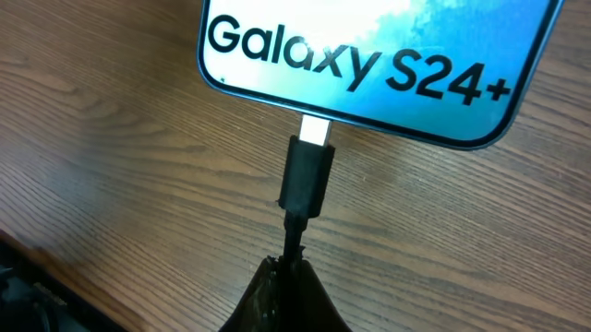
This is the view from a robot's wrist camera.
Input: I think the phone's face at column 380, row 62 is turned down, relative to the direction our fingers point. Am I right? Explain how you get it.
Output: Normal (right, down, forward): [-0.24, 0.18, -0.95]
Fingers: [0.00, -0.42, 0.91]
Result: No.
